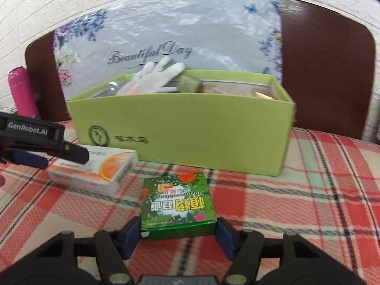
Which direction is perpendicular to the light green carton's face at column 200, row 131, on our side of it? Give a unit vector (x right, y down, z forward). (-0.25, 0.50, -0.83)
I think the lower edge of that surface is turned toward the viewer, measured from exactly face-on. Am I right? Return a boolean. false
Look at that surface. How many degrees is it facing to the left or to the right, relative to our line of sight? 14 deg to the left
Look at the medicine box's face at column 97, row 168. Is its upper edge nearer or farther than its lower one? farther
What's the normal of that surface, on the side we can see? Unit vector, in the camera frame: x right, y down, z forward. (-0.05, -0.84, -0.54)
